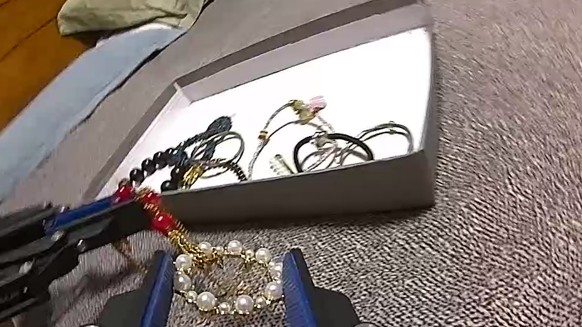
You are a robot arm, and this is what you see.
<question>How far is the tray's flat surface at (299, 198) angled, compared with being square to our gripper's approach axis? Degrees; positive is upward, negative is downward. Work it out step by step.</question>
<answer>Normal (right, down, forward): (-0.27, 0.72, -0.64)
Fingers: (-0.17, -0.24, 0.96)
Result: -37</answer>
